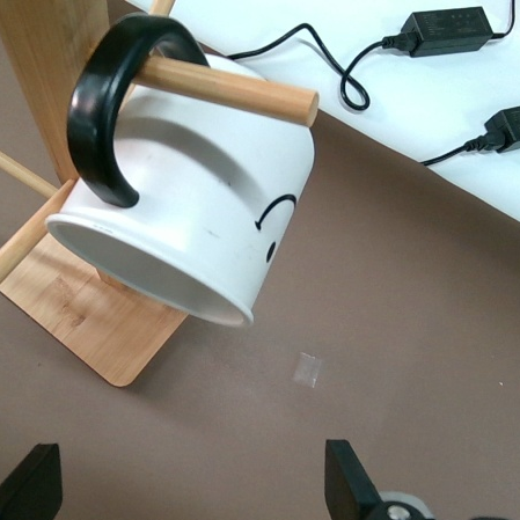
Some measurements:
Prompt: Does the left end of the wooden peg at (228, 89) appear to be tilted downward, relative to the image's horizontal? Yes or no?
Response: No

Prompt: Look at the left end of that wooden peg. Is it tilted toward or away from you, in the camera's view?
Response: Away from me

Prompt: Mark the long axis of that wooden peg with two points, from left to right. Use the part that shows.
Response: (136, 67) and (317, 111)

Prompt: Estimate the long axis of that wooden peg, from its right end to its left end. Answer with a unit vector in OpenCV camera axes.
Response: (-0.89, -0.35, 0.29)

